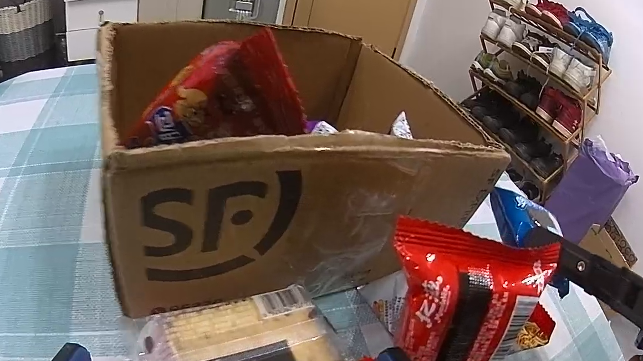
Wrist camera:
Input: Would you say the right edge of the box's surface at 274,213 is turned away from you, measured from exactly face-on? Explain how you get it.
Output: Normal (right, down, forward): [0.44, 0.64, -0.63]
Result: Yes.
